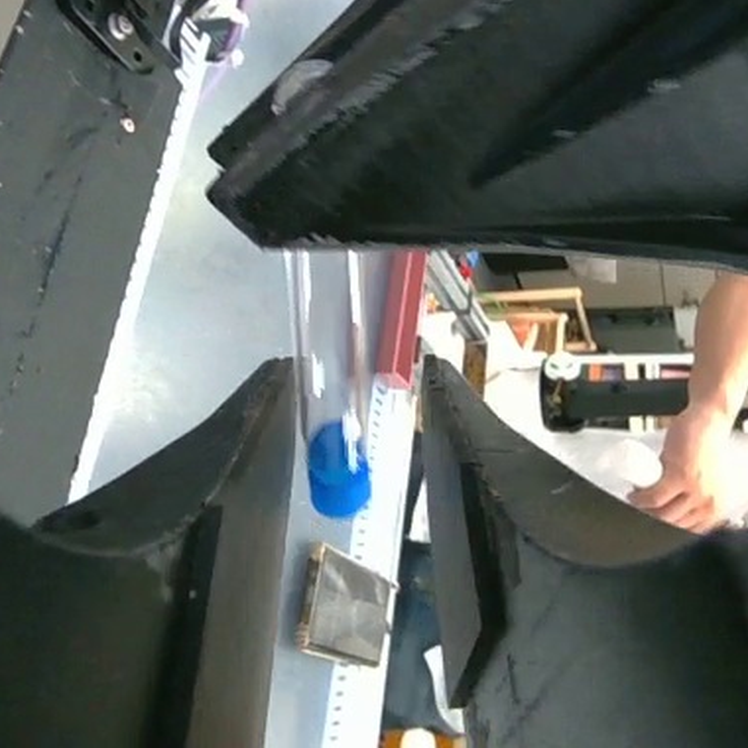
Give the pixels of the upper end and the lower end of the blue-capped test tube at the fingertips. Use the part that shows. (321, 248) and (340, 517)
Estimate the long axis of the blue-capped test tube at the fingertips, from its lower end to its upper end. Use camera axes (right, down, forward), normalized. [-0.02, -0.77, -0.63]
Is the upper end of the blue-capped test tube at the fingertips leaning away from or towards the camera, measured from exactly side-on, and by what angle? 41 degrees towards
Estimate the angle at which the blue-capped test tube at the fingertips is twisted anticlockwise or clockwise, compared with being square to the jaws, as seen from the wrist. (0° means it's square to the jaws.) 2 degrees anticlockwise
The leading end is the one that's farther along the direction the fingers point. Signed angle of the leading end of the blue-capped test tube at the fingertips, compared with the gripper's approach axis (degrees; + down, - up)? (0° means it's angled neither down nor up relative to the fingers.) -72
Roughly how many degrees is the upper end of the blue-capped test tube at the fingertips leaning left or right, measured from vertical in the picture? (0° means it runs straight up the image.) 4 degrees left
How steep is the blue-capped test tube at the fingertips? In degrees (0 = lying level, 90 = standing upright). 14 degrees
